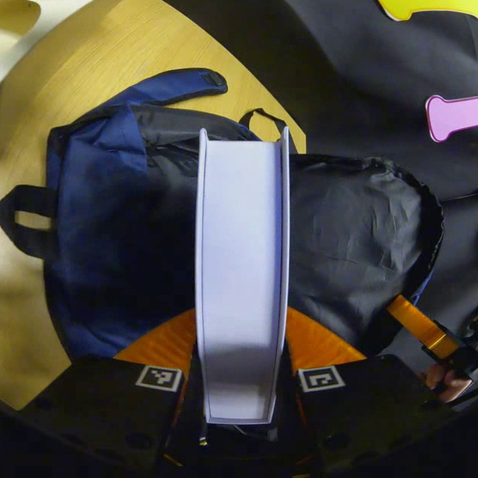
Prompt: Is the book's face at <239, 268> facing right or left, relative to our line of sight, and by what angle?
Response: 0 degrees

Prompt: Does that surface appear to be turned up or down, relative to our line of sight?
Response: down

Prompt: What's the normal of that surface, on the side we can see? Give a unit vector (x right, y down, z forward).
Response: x=-0.01, y=0.08, z=-1.00

